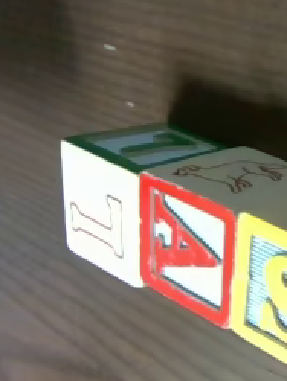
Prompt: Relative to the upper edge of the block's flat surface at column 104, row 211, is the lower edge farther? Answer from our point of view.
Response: yes

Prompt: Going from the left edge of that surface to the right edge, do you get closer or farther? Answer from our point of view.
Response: closer

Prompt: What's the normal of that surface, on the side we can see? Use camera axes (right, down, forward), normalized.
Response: [-0.81, 0.22, -0.54]

